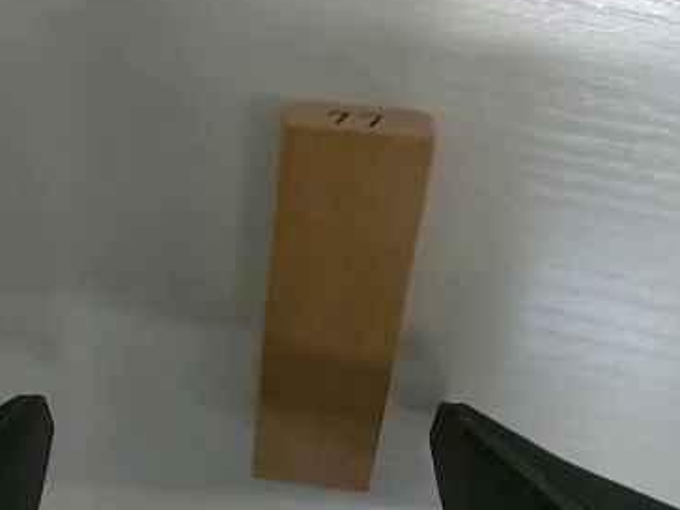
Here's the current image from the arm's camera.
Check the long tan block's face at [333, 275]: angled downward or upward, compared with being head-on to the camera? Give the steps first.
Normal (right, down, forward): x=-0.01, y=0.44, z=-0.90
Result: down
